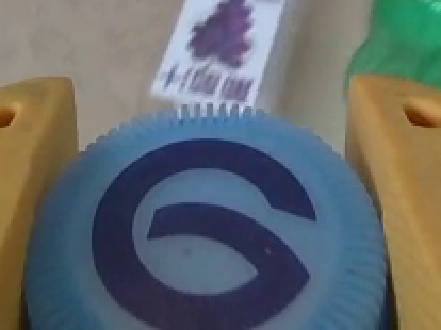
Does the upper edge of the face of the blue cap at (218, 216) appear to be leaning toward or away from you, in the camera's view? Away
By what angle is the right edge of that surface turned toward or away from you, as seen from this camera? 1° toward
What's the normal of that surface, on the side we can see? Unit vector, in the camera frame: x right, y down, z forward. x=-0.01, y=-0.56, z=-0.83
